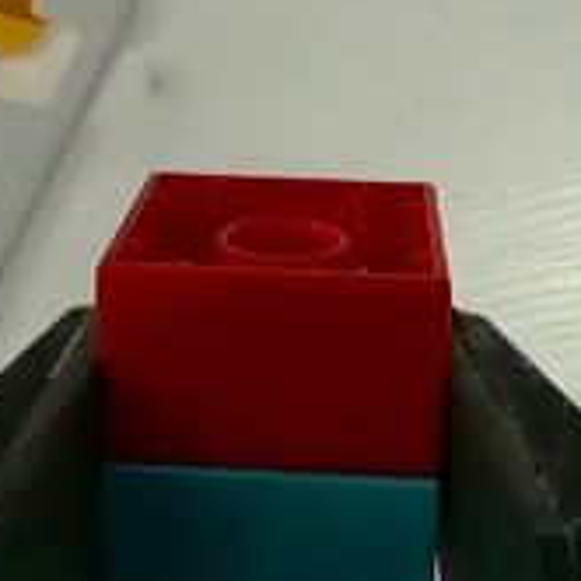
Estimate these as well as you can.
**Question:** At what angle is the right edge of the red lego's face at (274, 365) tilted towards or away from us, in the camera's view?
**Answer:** towards by 4 degrees

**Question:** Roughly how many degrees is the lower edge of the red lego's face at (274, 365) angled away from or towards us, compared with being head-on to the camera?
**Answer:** away by 18 degrees

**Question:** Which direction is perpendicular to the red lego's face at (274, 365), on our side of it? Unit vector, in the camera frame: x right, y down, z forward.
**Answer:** [-0.05, 0.26, -0.96]

